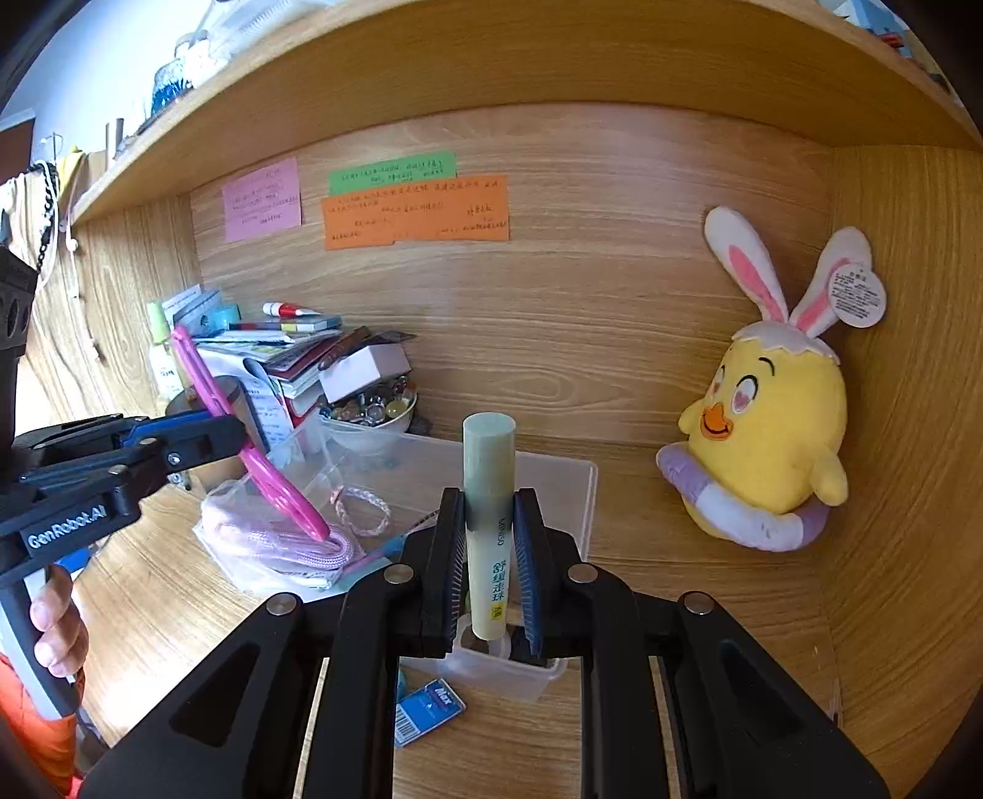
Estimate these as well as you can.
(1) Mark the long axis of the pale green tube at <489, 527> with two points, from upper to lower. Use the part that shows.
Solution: <490, 413> and <488, 640>
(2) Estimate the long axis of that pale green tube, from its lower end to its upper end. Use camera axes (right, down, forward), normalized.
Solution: (0.00, -0.94, -0.34)
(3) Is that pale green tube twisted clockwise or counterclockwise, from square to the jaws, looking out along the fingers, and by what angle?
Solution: 0 degrees
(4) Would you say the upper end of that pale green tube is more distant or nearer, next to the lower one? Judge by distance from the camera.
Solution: Nearer
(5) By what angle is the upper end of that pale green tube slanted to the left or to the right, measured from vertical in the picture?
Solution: 0 degrees
